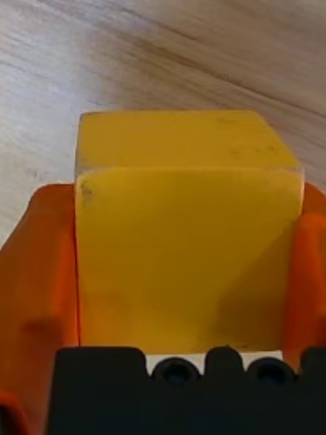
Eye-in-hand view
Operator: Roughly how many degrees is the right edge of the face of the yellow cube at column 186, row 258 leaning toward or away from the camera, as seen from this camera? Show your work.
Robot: Normal (right, down, forward): x=0.08, y=0.44, z=-0.90
Result: Away by 7 deg.
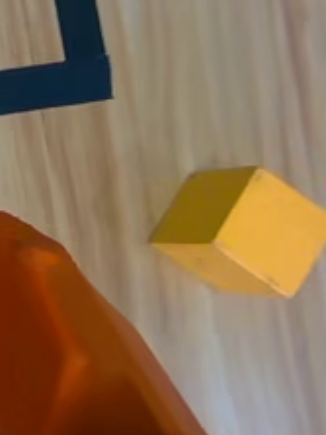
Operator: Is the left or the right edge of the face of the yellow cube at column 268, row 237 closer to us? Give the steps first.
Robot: Normal (right, down, forward): x=0.57, y=-0.02, z=-0.82
Result: Left.
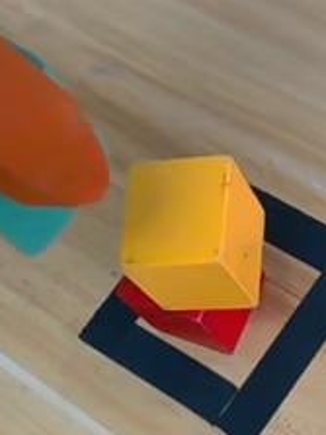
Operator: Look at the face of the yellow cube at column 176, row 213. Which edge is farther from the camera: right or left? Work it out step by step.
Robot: Normal (right, down, forward): x=-0.45, y=-0.45, z=-0.77
Result: Left.
